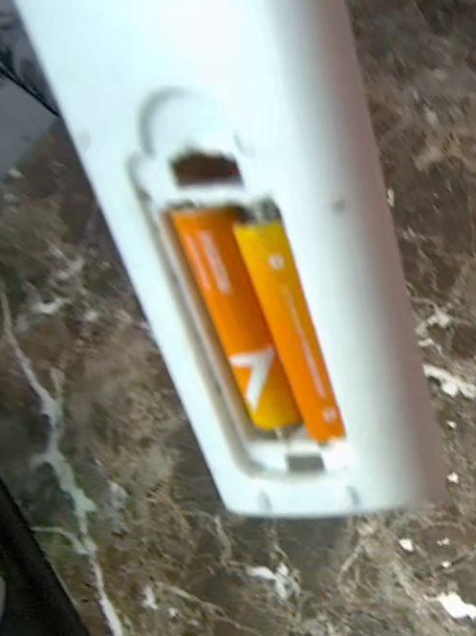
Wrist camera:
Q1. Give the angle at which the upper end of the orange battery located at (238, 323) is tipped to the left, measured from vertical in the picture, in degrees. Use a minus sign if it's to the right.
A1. 22

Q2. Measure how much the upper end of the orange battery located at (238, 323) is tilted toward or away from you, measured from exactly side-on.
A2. toward by 19 degrees

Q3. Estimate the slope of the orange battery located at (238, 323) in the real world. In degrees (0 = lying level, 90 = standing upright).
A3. 50 degrees

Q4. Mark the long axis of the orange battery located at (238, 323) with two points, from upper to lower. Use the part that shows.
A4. (190, 205) and (281, 430)

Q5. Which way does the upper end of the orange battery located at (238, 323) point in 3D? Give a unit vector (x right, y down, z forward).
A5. [-0.30, -0.90, -0.31]

